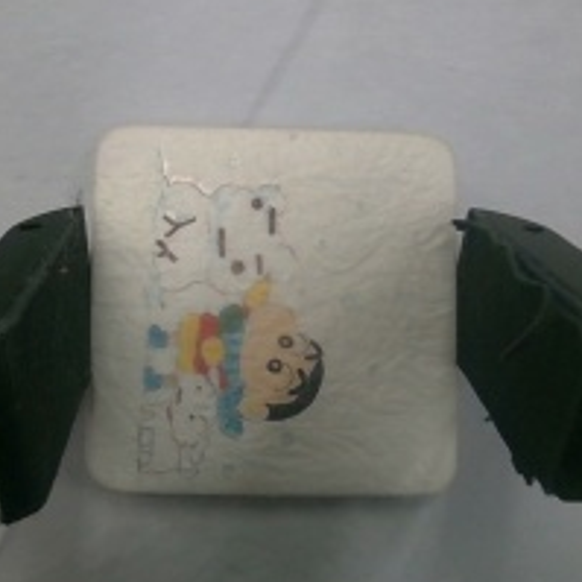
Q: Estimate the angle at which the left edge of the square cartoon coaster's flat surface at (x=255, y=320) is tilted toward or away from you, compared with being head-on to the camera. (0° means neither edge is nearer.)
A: 3 degrees toward
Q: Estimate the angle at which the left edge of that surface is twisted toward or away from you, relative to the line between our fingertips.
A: 1 degree toward
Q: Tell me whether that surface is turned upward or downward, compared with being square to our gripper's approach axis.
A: up
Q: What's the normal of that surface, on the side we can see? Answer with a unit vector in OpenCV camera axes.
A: [0.11, -0.02, -0.99]
